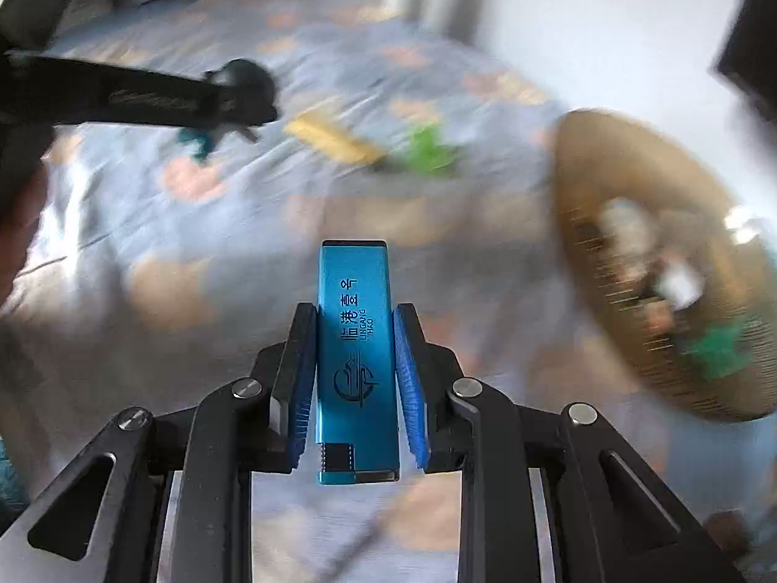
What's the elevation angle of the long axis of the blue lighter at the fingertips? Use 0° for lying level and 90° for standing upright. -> 9 degrees
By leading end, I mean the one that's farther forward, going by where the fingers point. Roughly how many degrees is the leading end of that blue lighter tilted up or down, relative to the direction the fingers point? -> up by 43 degrees
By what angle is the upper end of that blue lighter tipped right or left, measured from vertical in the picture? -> left by 1 degree
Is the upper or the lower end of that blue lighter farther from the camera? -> the upper end
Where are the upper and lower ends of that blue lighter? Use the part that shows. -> (x=352, y=240) and (x=357, y=484)
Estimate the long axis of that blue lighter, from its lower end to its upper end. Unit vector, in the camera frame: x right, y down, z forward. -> [-0.06, -0.93, 0.36]
